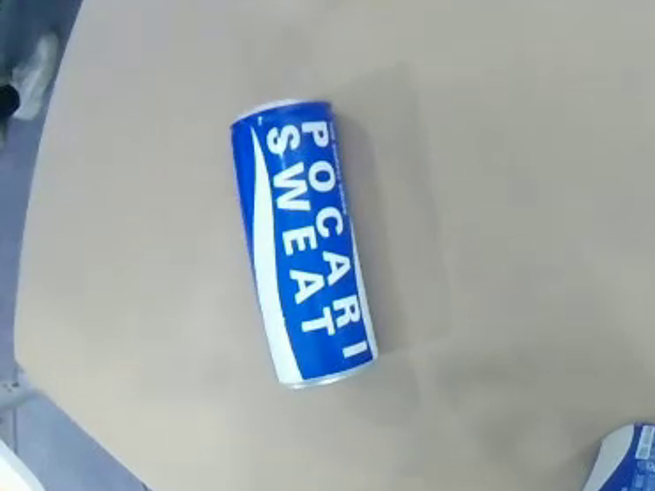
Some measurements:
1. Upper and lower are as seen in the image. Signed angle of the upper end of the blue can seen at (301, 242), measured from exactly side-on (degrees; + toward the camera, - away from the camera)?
-1
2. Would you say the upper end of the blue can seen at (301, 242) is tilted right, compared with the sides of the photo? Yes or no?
No.
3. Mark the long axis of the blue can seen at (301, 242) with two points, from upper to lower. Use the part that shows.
(276, 103) and (333, 381)
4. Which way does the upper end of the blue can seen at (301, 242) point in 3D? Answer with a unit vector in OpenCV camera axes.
(-0.22, -0.98, -0.01)
